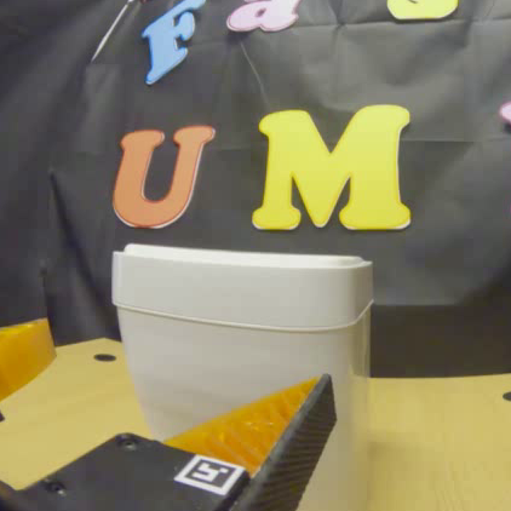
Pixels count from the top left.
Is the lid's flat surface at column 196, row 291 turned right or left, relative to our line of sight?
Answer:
Left
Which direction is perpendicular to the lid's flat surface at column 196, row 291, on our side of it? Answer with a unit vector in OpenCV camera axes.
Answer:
(-0.37, 0.04, -0.93)
